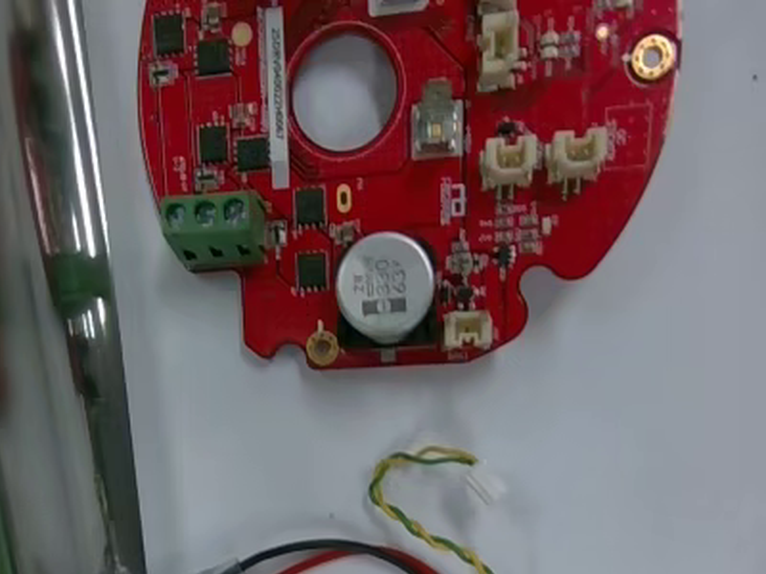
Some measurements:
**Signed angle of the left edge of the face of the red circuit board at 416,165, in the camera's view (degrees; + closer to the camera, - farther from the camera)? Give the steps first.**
Normal (right, down, forward): x=-0.06, y=-0.15, z=-0.99
Result: -1

